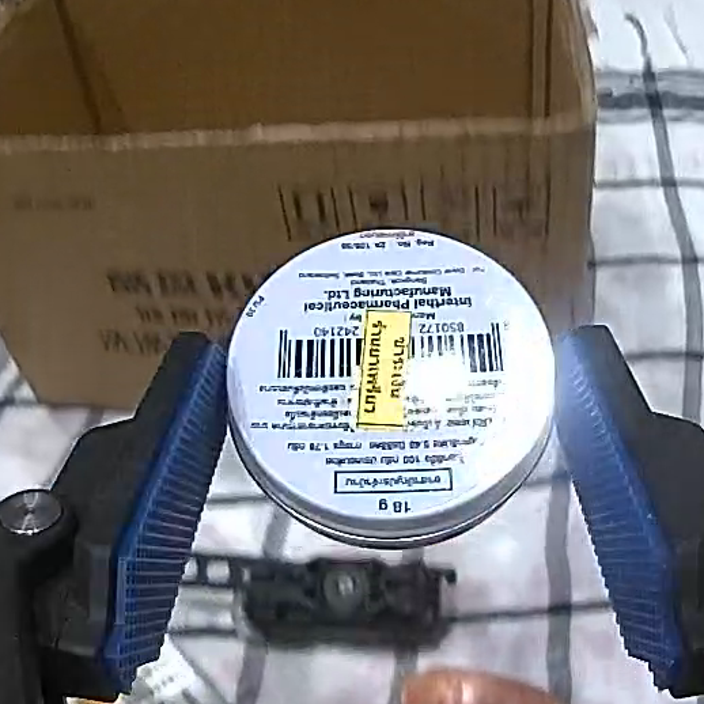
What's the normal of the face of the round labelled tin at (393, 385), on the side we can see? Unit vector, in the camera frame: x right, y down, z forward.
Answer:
(-0.07, -0.32, -0.94)
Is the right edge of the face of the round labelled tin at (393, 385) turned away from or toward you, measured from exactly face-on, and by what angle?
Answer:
toward me by 2 degrees
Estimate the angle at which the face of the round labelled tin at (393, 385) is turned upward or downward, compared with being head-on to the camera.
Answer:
upward by 17 degrees
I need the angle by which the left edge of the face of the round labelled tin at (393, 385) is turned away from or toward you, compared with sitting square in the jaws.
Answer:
away from me by 2 degrees
